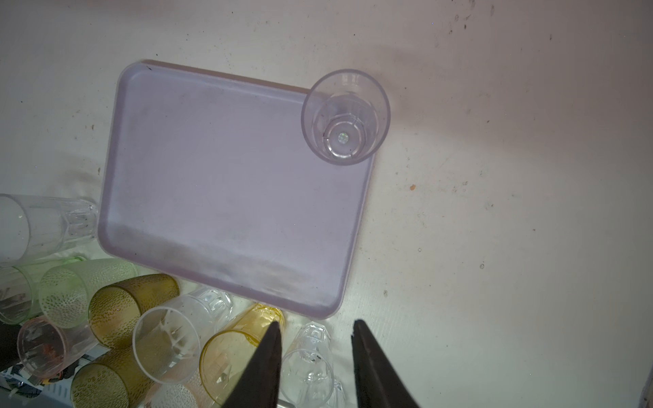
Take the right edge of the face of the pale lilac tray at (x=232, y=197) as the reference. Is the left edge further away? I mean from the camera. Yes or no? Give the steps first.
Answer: Normal (right, down, forward): (-0.08, 0.04, -1.00)
Result: yes
